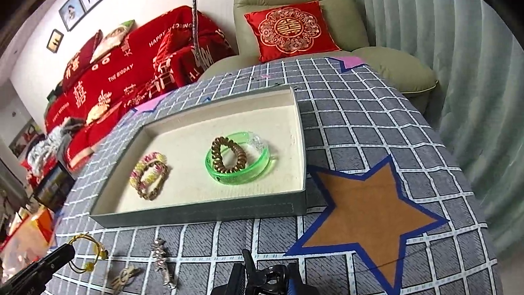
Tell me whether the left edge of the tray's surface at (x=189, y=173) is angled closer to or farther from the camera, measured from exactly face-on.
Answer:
Farther.
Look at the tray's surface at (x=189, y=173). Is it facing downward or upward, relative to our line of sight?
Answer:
Up.
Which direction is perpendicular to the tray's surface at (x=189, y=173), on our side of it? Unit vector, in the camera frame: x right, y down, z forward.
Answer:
x=-0.21, y=-0.76, z=-0.61
